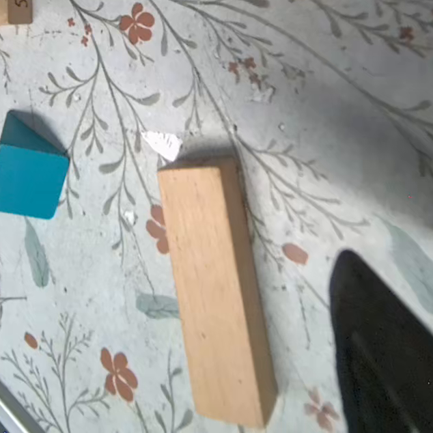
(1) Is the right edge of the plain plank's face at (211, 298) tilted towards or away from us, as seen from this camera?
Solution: Towards us.
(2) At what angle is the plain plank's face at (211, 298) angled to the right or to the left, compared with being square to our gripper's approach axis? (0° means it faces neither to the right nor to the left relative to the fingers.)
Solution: To the left by 33 deg.
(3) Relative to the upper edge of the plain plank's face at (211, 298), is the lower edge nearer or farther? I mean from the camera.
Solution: Farther.
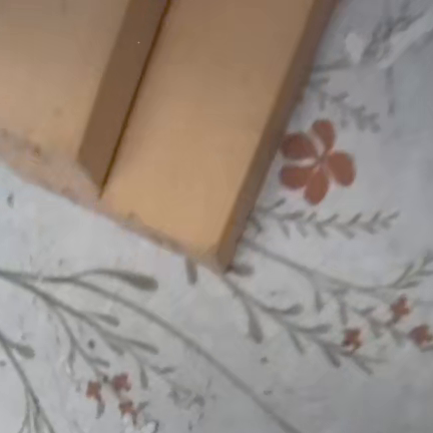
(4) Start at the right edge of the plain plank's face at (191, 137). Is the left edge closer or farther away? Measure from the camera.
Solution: Farther away.
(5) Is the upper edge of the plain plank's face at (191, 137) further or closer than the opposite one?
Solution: Further.
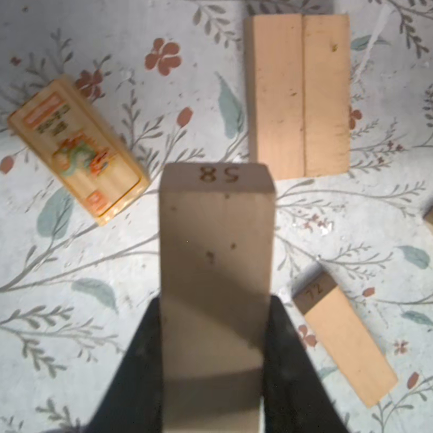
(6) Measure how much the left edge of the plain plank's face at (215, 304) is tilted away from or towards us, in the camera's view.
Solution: Towards us by 2 deg.
